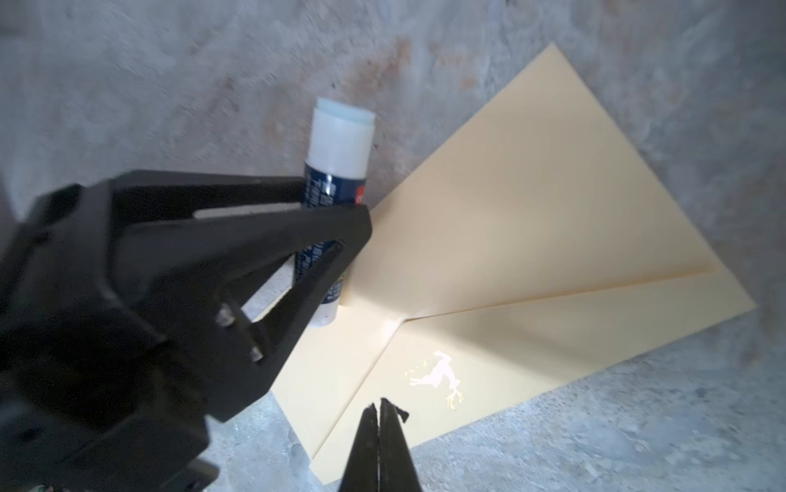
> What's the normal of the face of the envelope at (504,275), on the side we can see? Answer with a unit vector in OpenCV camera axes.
(-0.32, 0.11, -0.94)
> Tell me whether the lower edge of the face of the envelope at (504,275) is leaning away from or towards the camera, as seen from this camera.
away
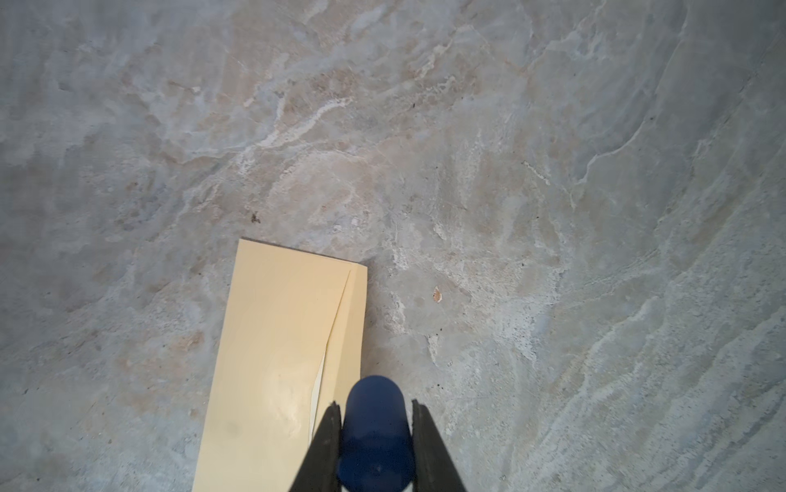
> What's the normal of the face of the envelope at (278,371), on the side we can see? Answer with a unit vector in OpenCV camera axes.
(-0.03, -0.09, -1.00)
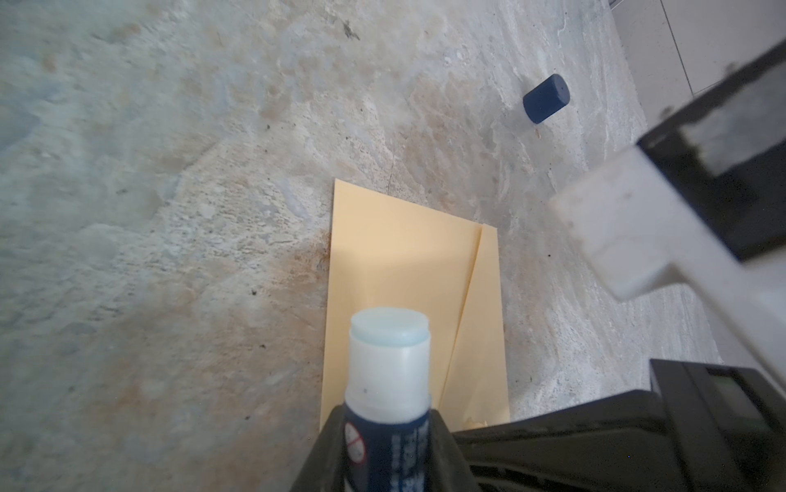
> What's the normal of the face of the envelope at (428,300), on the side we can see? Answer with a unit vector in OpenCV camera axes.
(0.54, -0.24, -0.81)
